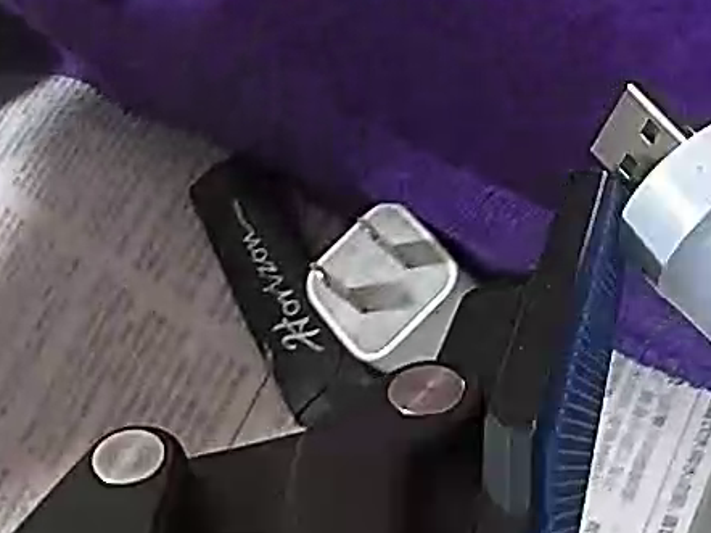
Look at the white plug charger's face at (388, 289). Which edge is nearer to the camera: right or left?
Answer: right
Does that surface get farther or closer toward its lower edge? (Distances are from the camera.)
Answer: closer
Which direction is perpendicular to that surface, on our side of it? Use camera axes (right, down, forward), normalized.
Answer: [-0.47, -0.30, -0.83]
